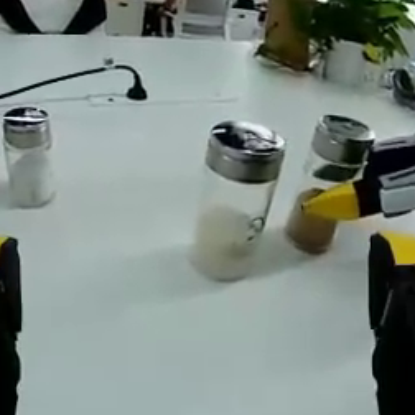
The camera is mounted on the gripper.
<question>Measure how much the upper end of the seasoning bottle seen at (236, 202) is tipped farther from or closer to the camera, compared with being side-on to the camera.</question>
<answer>closer by 35 degrees</answer>
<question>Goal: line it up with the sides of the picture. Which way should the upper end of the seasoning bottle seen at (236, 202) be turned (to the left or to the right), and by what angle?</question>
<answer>turn it left by 13 degrees</answer>
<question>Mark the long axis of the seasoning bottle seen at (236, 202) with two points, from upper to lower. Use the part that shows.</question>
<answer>(253, 124) and (217, 279)</answer>
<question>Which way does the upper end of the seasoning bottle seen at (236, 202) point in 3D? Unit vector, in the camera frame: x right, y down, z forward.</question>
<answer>x=0.15, y=-0.81, z=-0.57</answer>
